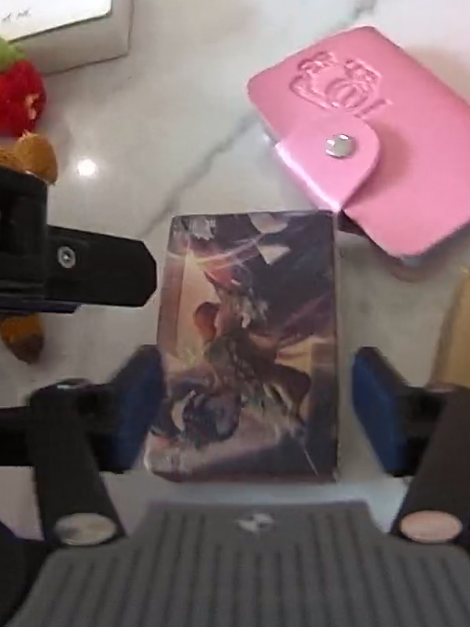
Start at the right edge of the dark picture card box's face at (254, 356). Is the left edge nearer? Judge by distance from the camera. No
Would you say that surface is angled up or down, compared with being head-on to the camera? Up
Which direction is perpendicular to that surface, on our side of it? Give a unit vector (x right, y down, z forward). [-0.17, -0.38, -0.91]
